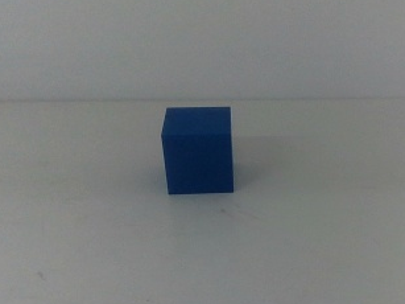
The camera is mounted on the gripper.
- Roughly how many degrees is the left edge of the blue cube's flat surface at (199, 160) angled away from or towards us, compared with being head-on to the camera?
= 0°
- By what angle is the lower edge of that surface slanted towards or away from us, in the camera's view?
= 31° away from us
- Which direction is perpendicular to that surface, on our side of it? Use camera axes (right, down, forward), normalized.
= x=0.00, y=0.50, z=-0.86
